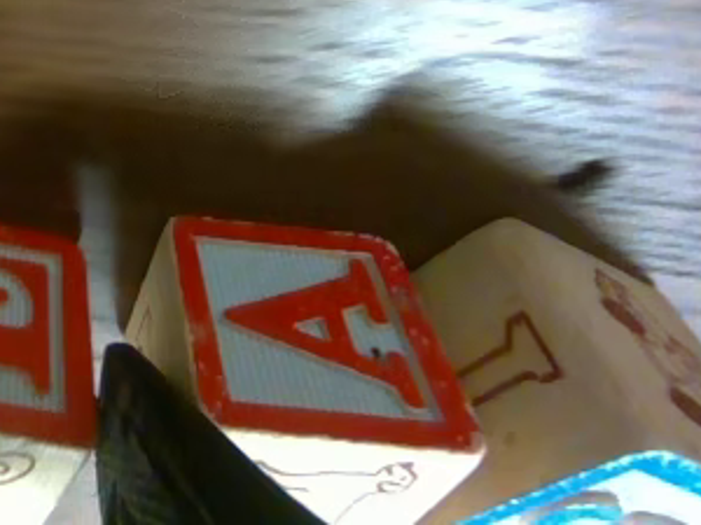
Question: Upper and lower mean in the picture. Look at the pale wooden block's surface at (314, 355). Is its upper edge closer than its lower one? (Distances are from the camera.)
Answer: no

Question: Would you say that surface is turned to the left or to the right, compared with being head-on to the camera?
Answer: right

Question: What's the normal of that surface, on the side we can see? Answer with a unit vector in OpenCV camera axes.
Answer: [0.45, -0.57, -0.69]

